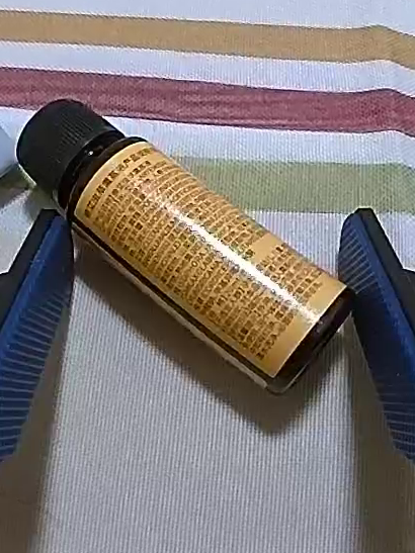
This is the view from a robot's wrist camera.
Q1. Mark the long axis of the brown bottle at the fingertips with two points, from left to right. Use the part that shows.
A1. x=34, y=114 and x=319, y=353

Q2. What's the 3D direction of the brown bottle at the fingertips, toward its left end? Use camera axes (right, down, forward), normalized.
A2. x=-0.74, y=-0.63, z=0.23

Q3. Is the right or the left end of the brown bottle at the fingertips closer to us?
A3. The right end

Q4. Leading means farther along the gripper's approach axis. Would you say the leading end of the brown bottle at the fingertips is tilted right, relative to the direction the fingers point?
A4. Nope

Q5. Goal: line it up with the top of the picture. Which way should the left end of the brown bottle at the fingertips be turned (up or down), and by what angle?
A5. Turn it 40 degrees down

